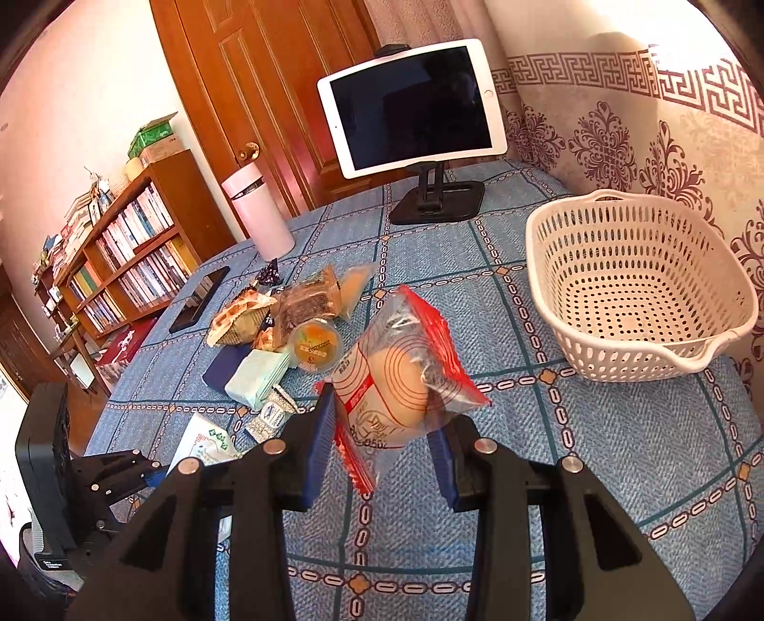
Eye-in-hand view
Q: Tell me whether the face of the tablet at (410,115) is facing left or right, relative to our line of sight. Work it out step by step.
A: Normal (right, down, forward): (-0.32, 0.56, -0.76)
Result: Left
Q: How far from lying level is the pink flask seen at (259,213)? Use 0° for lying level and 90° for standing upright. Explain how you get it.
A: Ends: upper (237,169); lower (281,257)
Axis, lower to upper (right, down, forward): (-0.26, -0.71, -0.65)
Up: (-0.30, -0.72, -0.62)
Result: 88°
